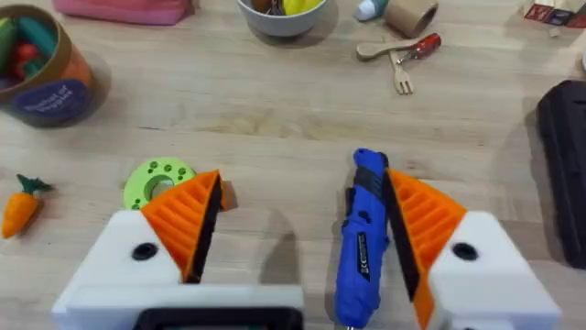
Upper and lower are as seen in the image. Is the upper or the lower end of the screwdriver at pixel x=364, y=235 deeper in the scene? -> the upper end
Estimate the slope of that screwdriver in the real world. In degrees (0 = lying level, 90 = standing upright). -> 3°
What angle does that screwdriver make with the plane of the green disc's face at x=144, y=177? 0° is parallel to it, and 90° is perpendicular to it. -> 5°
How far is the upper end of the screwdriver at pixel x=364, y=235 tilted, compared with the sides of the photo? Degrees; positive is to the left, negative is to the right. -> -6
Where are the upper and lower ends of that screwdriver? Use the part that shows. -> x=372, y=149 and x=355, y=329
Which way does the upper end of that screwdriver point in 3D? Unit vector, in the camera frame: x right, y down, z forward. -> x=0.19, y=-0.89, z=0.41
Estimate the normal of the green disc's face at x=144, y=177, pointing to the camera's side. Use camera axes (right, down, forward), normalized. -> x=-0.01, y=-0.34, z=-0.94
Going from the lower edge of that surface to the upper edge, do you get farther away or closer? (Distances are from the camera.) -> farther away
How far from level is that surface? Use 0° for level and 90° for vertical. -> 3°
